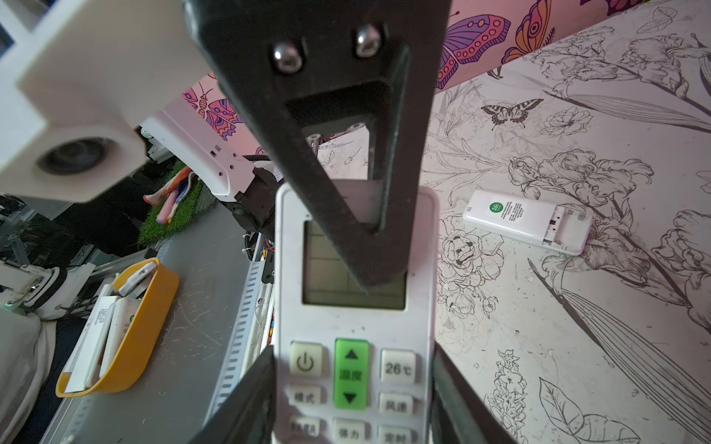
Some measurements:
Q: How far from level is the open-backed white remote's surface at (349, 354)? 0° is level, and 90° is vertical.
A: 43 degrees.
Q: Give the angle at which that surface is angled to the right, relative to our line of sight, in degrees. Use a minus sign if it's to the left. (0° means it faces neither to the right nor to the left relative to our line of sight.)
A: -3
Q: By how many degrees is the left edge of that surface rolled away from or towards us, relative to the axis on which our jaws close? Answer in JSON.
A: {"direction": "away", "degrees": 3}
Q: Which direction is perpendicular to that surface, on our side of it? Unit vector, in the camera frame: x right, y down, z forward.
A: x=-0.02, y=0.03, z=-1.00
